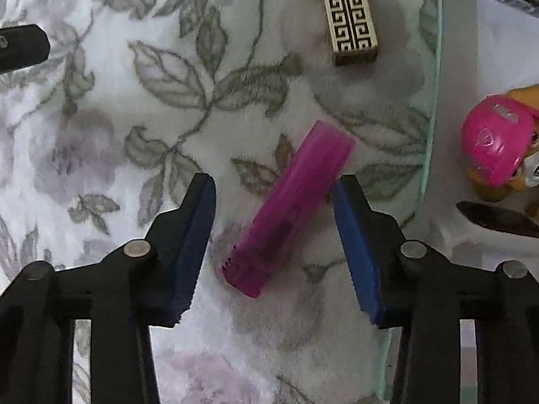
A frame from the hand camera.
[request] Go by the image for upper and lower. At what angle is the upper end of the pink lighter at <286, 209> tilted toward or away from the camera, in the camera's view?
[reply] toward by 6°
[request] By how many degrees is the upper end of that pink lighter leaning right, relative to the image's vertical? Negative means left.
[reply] 32
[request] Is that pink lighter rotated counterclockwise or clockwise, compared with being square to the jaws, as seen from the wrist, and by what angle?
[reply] clockwise by 34°
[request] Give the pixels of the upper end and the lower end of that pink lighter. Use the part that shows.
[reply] <334, 128> and <235, 288>
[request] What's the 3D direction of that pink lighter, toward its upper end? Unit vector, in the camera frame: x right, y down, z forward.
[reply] (0.52, -0.85, -0.10)
